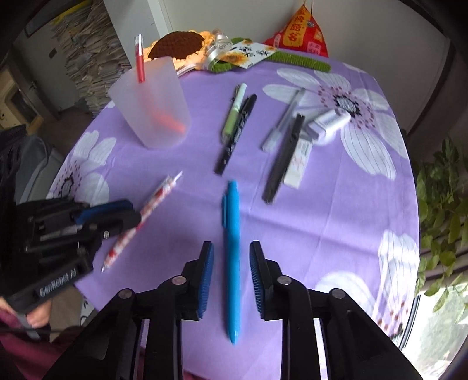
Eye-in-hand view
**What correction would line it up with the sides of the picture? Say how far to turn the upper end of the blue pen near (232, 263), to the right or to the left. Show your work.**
Ends: upper (229, 181); lower (235, 343)
Result: turn it right by 2°

